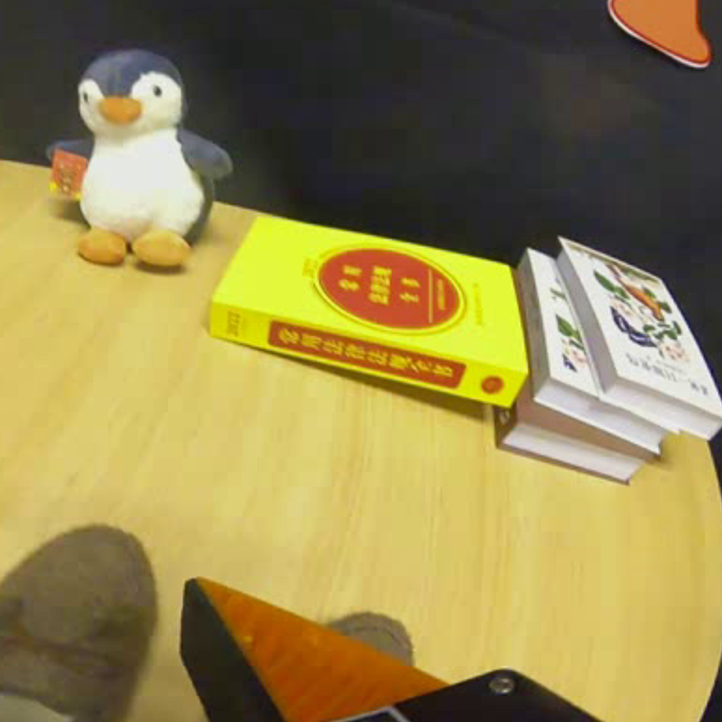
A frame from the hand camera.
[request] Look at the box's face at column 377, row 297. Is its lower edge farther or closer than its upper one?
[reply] closer
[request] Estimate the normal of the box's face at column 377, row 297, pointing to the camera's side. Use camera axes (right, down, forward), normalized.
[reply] [0.19, -0.73, -0.66]
